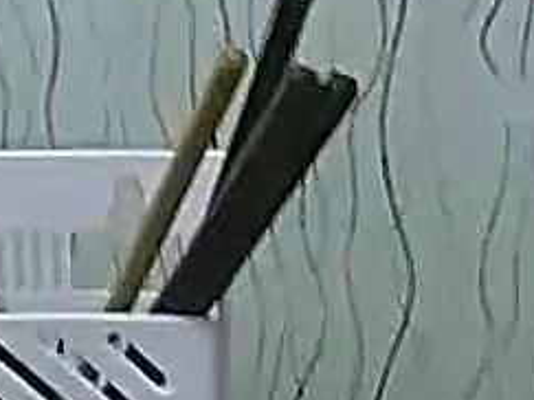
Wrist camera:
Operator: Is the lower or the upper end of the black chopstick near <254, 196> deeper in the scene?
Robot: lower
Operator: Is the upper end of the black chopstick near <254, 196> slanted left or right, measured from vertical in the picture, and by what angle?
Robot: 33 deg right
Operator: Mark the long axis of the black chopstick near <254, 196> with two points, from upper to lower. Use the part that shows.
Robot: <335, 68> and <171, 323>
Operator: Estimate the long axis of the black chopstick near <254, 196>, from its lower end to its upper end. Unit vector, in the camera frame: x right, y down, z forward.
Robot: (0.41, -0.61, -0.68)
